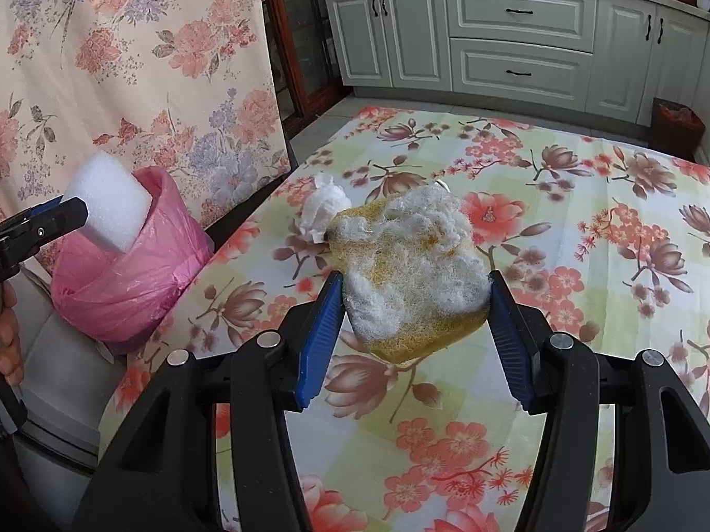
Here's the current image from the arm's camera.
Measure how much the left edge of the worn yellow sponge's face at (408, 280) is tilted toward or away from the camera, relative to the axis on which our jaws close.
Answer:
Away by 8°.
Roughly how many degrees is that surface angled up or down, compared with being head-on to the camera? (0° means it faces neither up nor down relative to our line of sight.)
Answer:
Up by 18°.
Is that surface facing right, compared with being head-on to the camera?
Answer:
No.
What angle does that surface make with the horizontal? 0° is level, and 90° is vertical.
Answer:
16°.
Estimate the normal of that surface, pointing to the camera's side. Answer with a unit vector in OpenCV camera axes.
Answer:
x=-0.30, y=-0.35, z=-0.89
